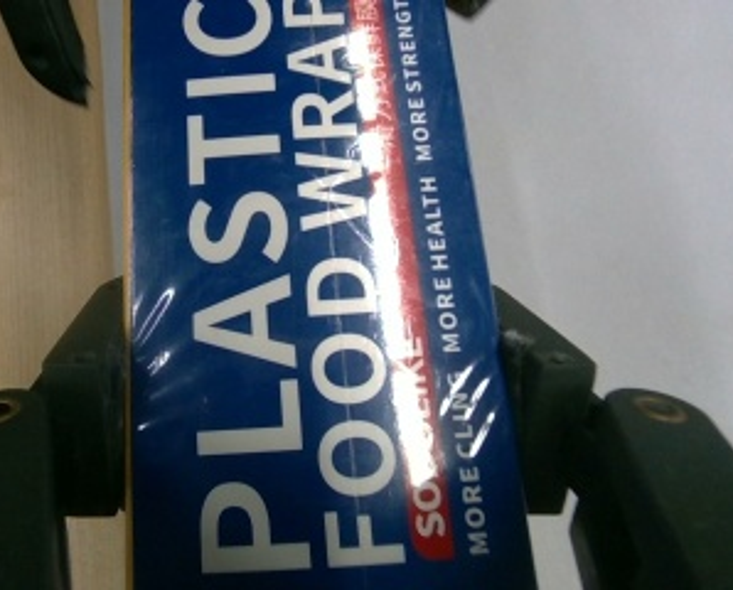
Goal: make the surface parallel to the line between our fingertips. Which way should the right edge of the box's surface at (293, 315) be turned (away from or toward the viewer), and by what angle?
Turn it 2 deg away from the viewer.

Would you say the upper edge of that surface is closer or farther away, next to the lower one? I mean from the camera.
Farther away.

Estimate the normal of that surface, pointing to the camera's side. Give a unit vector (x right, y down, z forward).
x=0.16, y=-0.18, z=-0.97

